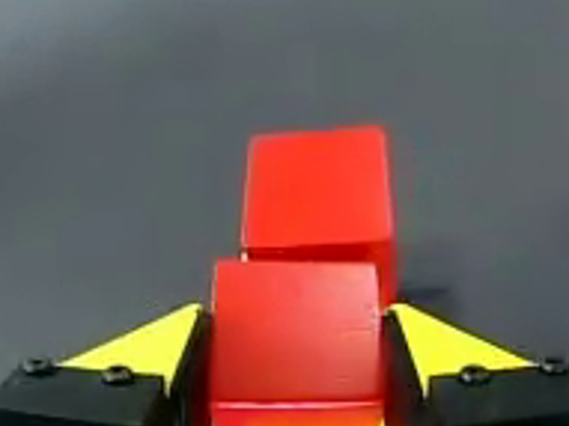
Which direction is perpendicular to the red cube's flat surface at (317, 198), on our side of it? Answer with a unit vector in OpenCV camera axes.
[-0.15, -0.54, -0.83]
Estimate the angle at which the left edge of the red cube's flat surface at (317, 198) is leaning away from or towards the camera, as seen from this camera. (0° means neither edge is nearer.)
7 deg away.
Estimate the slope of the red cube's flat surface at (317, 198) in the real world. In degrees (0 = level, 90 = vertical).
2 deg.
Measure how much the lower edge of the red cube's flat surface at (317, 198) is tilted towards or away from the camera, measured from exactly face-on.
34 deg towards.
